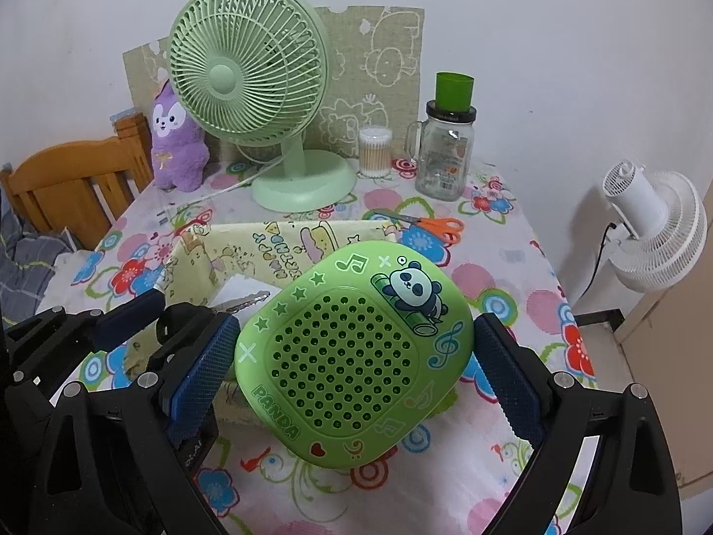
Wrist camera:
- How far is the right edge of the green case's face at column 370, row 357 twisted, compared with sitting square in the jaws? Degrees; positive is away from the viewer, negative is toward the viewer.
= 0
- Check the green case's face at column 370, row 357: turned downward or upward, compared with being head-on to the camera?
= Upward.
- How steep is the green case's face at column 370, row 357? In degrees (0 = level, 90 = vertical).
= 17°.
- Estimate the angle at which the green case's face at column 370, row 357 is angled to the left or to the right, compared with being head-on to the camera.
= 2° to the right.
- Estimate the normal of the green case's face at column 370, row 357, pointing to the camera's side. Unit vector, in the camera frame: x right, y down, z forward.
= (0.00, -0.43, -0.90)
